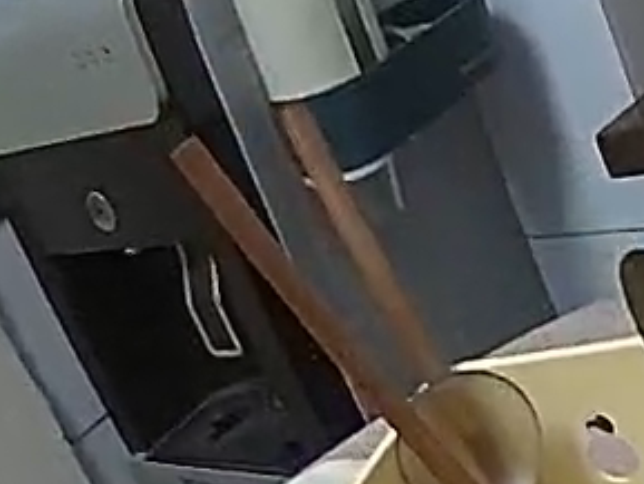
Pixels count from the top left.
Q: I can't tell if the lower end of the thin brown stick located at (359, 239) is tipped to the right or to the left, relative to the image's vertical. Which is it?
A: to the right
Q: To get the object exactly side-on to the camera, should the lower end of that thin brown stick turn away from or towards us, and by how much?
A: turn it 10° away from us
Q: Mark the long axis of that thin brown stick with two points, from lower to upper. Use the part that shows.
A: (435, 380) and (286, 97)
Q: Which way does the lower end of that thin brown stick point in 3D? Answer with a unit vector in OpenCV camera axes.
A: [0.47, 0.86, -0.19]
